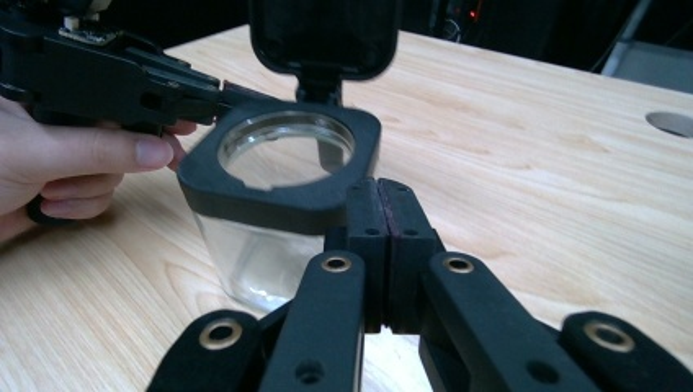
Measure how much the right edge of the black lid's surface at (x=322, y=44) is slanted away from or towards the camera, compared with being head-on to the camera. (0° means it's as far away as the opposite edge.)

towards by 7 degrees

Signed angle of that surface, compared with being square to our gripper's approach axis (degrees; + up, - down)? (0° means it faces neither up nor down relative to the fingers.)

-20

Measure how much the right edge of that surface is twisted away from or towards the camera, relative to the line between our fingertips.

towards by 4 degrees

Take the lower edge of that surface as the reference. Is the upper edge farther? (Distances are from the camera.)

no

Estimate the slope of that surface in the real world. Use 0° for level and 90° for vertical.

86 degrees

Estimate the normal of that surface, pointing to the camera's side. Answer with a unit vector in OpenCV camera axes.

x=-0.06, y=0.60, z=-0.80

